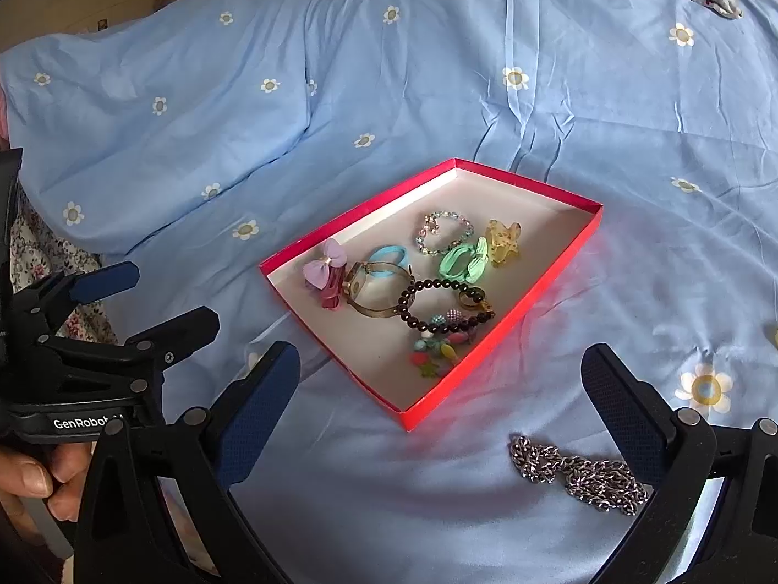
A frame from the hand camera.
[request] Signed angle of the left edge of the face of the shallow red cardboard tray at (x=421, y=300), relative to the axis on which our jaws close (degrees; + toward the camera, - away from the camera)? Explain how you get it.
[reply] Normal (right, down, forward): [-0.19, -0.71, -0.68]
Line between the fingertips: [0.99, 0.01, -0.14]
Result: -6
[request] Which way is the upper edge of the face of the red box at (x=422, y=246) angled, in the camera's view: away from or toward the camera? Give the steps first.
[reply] Normal (right, down, forward): [-0.19, -0.71, -0.67]
Result: Away from the camera.
